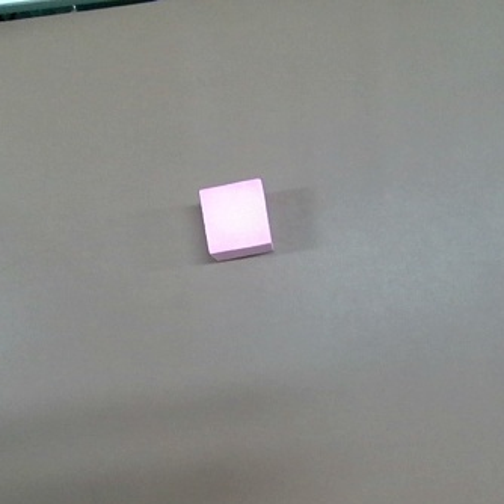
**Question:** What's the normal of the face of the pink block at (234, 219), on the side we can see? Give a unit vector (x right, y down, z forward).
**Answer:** x=0.00, y=-0.13, z=-0.99

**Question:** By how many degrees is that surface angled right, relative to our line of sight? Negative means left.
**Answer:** -2

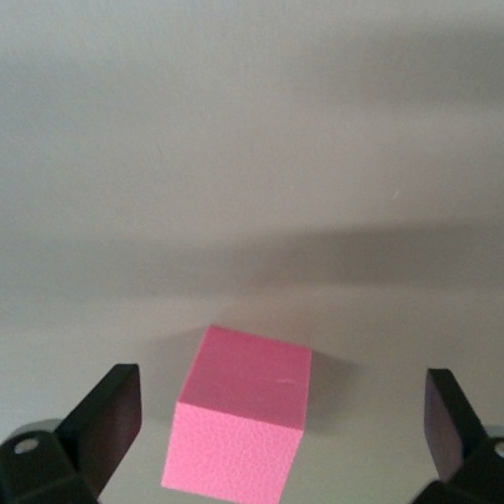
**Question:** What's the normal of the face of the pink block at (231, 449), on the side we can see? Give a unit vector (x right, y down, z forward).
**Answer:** x=-0.16, y=0.44, z=-0.88

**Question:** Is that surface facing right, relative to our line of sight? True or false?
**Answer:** False

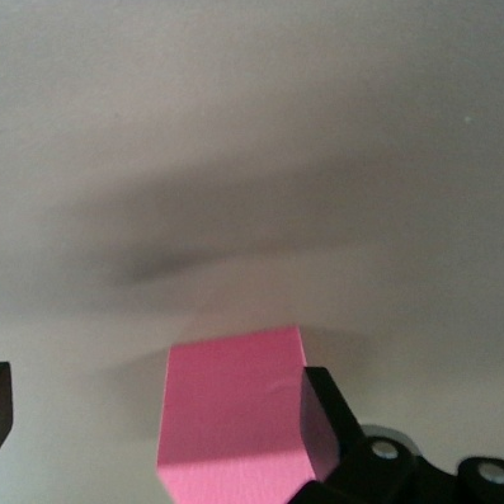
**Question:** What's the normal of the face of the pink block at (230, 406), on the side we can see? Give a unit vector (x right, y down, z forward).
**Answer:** x=-0.23, y=-0.79, z=-0.57

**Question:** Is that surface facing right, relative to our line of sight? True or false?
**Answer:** False

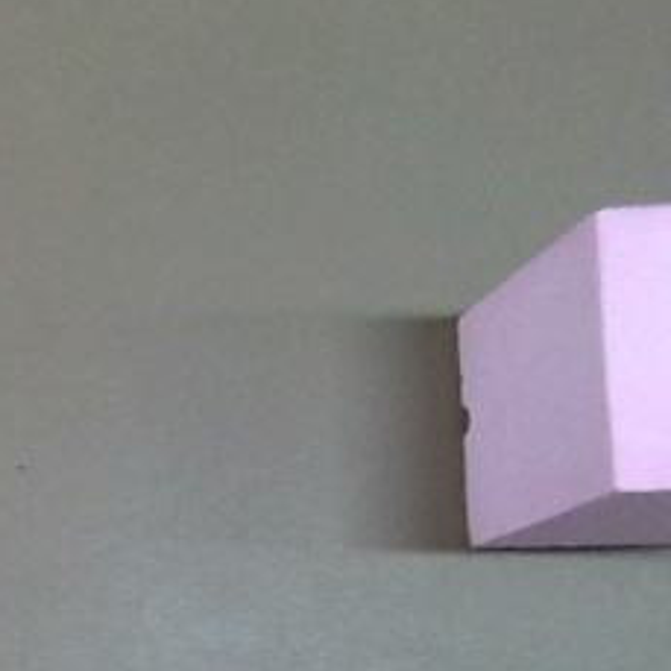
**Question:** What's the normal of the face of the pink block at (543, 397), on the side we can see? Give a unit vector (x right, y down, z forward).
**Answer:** x=-0.94, y=-0.02, z=-0.35

